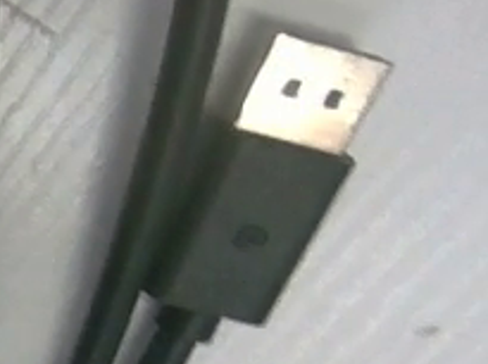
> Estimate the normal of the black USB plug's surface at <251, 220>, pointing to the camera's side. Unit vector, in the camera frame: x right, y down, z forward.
[0.35, 0.31, -0.88]
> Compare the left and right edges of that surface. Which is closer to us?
The left edge.
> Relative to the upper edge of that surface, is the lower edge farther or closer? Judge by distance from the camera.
Farther.
